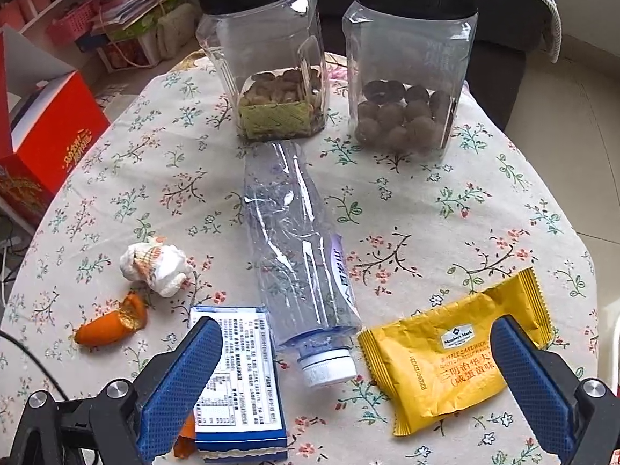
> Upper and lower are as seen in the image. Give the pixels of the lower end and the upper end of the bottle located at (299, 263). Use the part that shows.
(336, 382) and (267, 141)
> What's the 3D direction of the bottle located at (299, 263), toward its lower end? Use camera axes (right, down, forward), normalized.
(0.26, 0.82, -0.51)
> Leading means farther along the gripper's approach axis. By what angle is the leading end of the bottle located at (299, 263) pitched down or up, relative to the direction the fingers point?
45° up.
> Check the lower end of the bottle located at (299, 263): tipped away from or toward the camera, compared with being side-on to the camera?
Toward the camera.
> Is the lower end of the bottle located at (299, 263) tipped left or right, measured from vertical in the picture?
Right.
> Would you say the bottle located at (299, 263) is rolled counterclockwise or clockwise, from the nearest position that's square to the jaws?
Counterclockwise.
